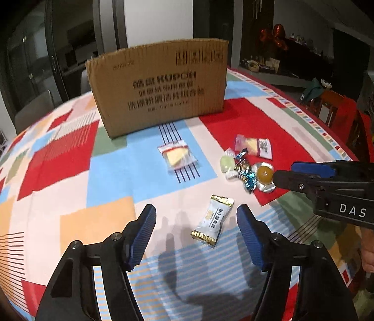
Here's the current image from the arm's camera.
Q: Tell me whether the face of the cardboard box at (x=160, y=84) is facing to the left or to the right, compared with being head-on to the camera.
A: Right.
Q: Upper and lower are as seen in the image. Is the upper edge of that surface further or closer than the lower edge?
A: Closer.
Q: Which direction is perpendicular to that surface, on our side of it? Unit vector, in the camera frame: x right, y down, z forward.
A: [0.33, 0.70, -0.64]
